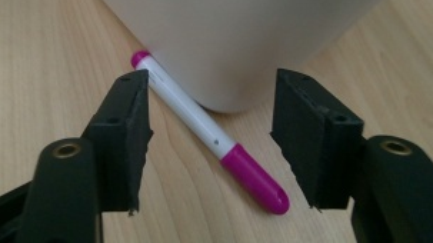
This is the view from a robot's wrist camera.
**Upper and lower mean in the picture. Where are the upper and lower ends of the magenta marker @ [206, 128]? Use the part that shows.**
[134, 53] and [286, 212]

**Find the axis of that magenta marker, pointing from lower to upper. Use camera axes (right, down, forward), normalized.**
(-0.70, -0.72, 0.06)

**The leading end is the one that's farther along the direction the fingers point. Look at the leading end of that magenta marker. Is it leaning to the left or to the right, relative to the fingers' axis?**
To the left

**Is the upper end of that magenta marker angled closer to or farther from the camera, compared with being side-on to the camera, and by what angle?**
Farther from the camera by 4 deg

